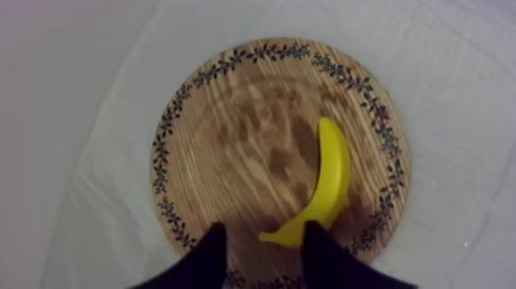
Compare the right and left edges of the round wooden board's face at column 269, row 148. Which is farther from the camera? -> The left edge
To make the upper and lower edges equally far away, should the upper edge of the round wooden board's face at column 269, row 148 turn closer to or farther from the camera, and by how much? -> Turn it closer to the camera by 7 degrees
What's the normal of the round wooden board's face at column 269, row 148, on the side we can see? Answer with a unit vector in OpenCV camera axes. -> [-0.31, -0.13, -0.94]
